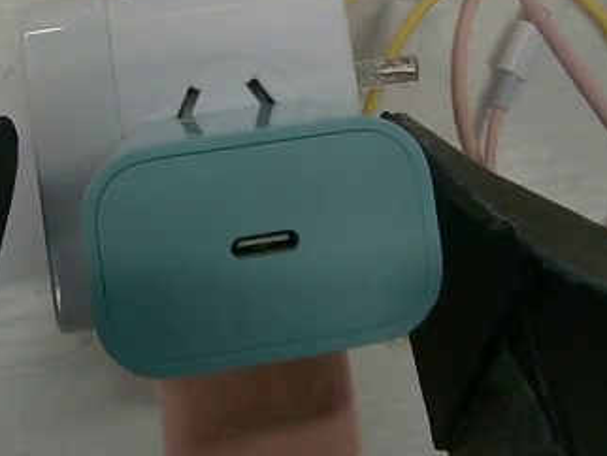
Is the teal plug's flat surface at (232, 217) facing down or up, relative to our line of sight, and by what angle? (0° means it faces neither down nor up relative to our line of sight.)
Down by 15°
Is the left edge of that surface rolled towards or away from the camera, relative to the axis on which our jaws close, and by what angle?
Towards the camera by 4°
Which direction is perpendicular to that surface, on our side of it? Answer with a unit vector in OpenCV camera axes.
x=0.17, y=0.26, z=-0.95
